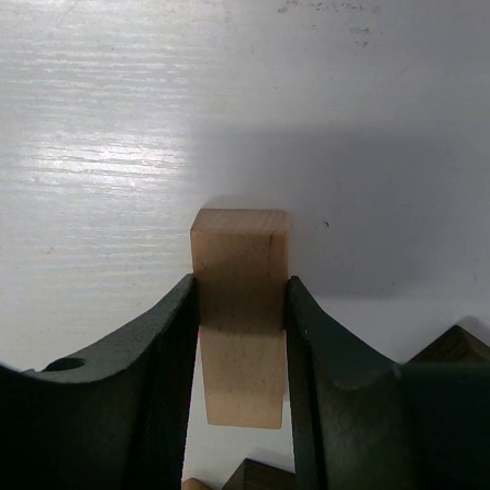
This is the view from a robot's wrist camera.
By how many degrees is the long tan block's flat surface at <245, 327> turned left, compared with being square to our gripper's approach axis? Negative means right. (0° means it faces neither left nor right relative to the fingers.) 4
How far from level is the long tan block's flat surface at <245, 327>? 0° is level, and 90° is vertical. 3°
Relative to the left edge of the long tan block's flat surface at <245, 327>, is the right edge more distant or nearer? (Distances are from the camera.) Nearer
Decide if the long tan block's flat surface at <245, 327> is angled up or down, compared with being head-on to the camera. Down
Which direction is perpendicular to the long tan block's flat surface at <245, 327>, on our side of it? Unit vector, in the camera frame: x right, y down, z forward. x=-0.11, y=0.50, z=-0.86
